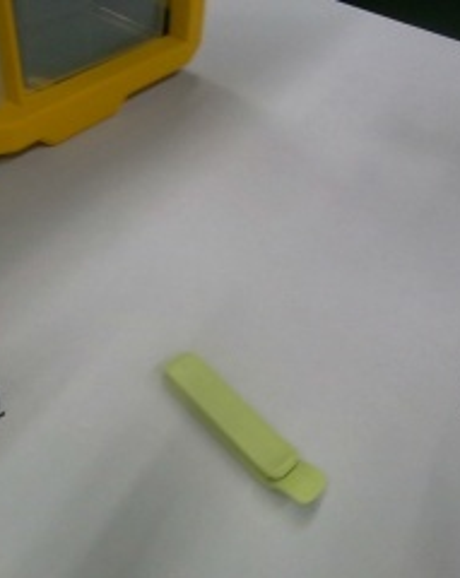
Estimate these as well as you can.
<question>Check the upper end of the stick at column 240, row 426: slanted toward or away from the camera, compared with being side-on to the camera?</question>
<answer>away</answer>
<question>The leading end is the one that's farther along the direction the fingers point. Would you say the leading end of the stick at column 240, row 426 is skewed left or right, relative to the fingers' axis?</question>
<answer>left</answer>
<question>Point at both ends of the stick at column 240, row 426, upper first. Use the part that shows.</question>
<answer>column 172, row 356 and column 314, row 502</answer>
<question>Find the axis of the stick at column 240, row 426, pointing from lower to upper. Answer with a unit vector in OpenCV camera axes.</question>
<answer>[-0.68, -0.58, 0.45]</answer>
